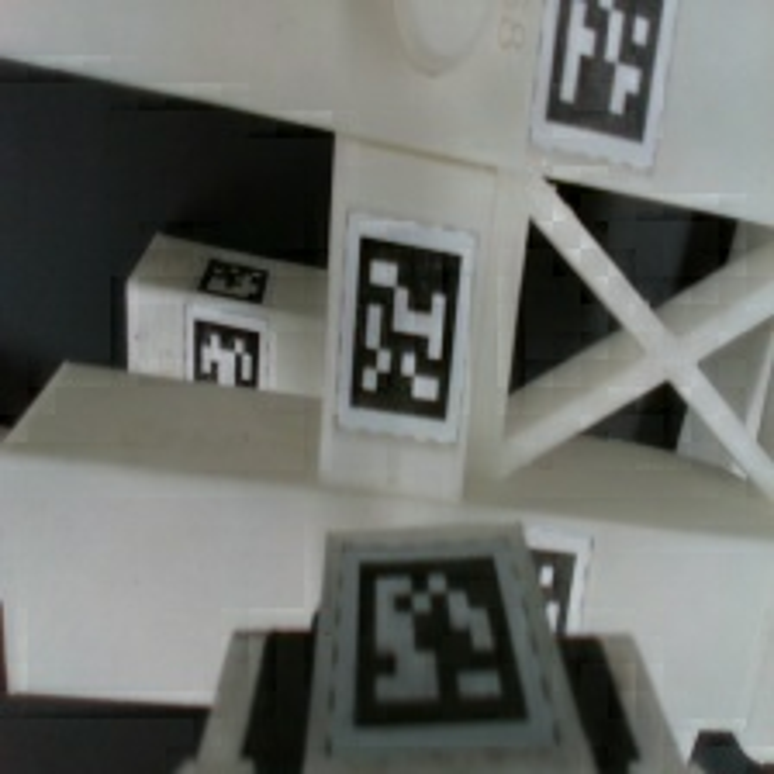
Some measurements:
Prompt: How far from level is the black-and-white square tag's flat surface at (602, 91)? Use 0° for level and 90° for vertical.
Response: 1 deg

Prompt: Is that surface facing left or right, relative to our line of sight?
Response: Right

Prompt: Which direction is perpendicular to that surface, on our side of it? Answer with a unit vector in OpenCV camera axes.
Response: x=0.10, y=0.34, z=-0.94

